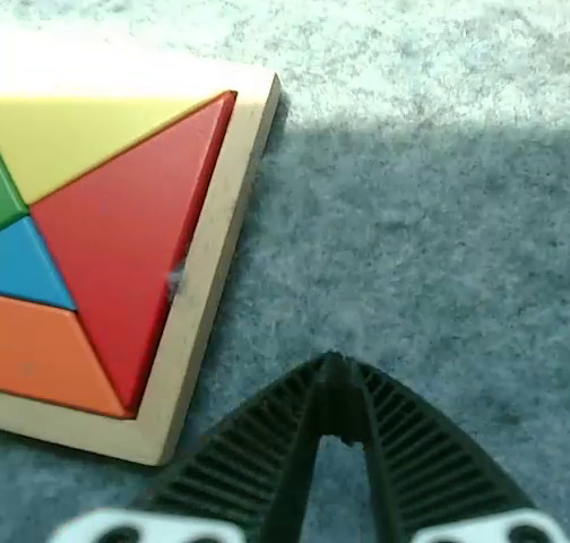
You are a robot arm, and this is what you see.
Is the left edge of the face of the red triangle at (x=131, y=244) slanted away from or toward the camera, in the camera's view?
away from the camera
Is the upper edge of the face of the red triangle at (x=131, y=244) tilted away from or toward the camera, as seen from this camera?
away from the camera
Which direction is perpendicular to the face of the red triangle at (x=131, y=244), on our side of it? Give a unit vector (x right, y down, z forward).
x=-0.21, y=-0.24, z=-0.95
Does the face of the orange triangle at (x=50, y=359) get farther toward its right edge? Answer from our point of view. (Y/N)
N
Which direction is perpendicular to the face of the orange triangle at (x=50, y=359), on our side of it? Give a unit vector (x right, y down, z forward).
x=-0.25, y=-0.20, z=-0.95
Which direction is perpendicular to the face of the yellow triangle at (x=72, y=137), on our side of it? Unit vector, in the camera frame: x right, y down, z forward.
x=-0.22, y=-0.30, z=-0.93
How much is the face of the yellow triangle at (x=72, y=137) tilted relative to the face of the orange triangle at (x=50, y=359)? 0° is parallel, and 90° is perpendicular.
6 degrees
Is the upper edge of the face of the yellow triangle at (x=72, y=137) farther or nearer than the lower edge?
farther
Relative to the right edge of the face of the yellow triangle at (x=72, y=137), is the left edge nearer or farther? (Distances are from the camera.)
farther
